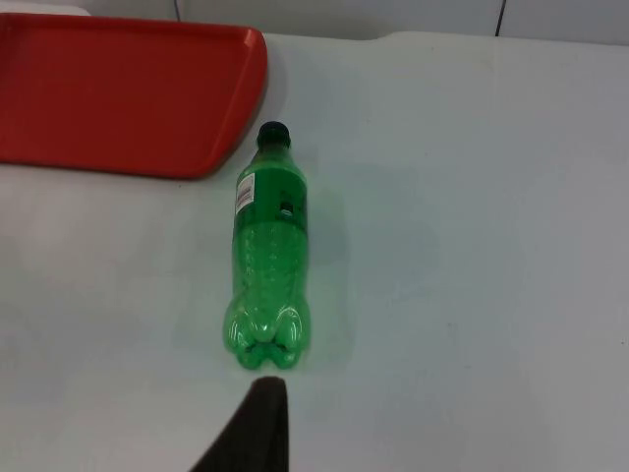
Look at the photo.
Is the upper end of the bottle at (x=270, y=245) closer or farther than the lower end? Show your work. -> Ends: upper (x=271, y=122); lower (x=268, y=368)
Axis, lower to upper (right, down, forward): (-0.04, -0.79, 0.61)
Result: Farther
